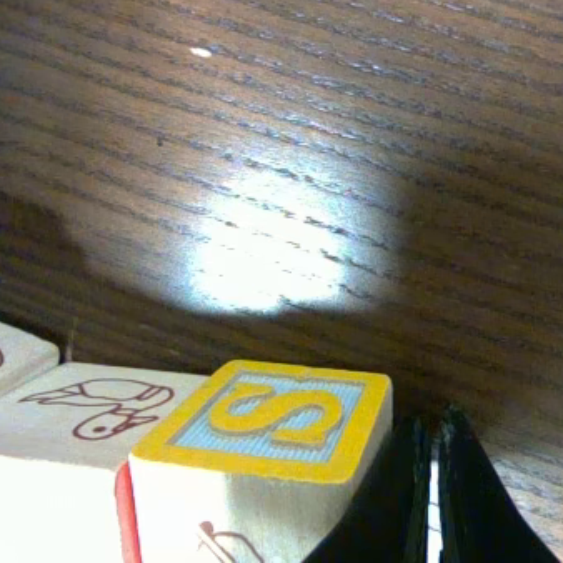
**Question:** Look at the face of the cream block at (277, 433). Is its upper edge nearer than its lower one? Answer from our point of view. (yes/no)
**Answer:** No.

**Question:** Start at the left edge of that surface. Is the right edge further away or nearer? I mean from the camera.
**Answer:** Nearer.

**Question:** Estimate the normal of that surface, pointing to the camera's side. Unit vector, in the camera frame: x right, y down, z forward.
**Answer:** x=-0.14, y=-0.86, z=-0.49

